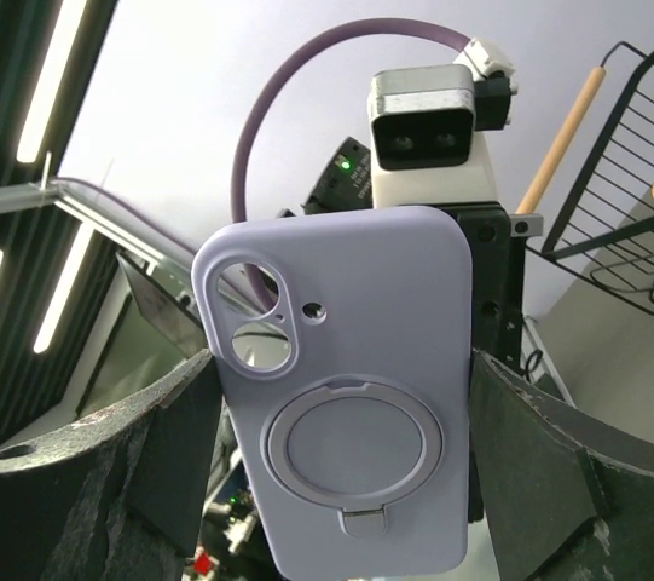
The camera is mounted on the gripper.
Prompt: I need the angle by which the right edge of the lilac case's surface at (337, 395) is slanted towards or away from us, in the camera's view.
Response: Towards by 2°.

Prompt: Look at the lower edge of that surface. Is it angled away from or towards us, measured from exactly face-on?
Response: Away.

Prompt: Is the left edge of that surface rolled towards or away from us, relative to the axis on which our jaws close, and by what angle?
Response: 0°.

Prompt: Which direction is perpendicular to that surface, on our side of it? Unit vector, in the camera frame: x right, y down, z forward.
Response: [-0.05, 0.43, -0.90]

